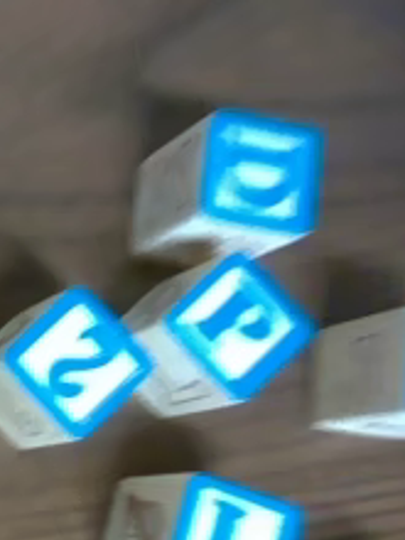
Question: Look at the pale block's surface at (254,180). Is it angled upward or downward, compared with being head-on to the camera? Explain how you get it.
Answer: Normal (right, down, forward): [0.58, -0.25, -0.78]
Result: up

